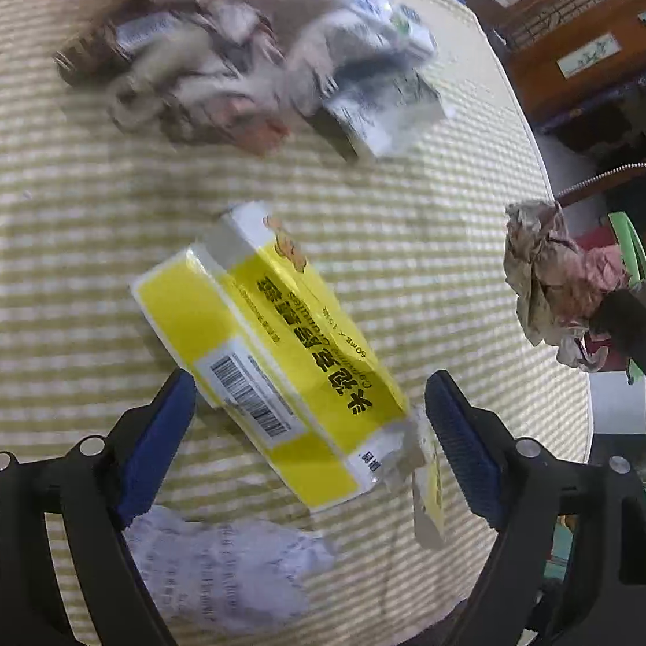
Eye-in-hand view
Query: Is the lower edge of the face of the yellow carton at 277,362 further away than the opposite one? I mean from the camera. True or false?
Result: True
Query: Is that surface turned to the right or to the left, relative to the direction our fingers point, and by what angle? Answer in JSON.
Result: {"direction": "right", "degrees": 5}
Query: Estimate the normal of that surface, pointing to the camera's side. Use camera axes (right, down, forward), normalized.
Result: x=0.13, y=0.19, z=-0.97
